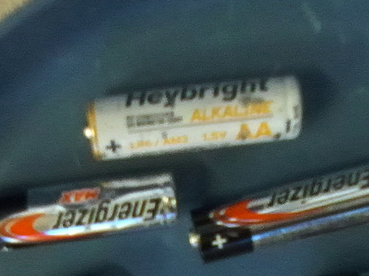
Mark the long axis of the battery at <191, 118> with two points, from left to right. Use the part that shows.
<84, 133> and <301, 102>
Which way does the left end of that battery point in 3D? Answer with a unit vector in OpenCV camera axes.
[-0.99, 0.13, -0.05]
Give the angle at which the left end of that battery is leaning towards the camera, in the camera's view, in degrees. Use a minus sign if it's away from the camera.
4
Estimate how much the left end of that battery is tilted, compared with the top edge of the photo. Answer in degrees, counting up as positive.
-8
